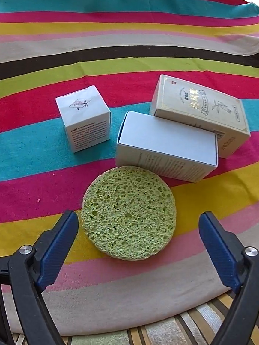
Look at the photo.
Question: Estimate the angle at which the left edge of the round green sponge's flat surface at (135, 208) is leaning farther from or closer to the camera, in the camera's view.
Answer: 7° closer to the camera

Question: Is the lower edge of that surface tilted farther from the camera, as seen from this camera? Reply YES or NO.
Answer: NO

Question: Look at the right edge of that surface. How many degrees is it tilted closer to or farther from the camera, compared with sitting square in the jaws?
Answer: 7° farther from the camera

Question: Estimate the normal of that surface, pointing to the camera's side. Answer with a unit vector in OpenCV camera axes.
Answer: (0.09, -0.38, -0.92)

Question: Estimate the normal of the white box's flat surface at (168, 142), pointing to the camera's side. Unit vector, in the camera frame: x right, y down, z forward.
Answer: (0.09, -0.36, -0.93)

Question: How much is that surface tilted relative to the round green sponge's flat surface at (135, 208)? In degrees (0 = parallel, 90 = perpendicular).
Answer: 1°

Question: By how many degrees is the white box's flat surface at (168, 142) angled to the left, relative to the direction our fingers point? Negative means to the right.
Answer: -9

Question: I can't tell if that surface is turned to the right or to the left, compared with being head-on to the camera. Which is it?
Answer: To the right

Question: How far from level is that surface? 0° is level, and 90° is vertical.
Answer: 2°

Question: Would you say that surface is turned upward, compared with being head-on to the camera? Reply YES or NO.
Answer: YES

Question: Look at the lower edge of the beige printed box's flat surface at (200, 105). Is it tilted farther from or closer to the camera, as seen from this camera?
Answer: Closer to the camera

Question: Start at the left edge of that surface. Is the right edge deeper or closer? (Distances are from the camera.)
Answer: Deeper

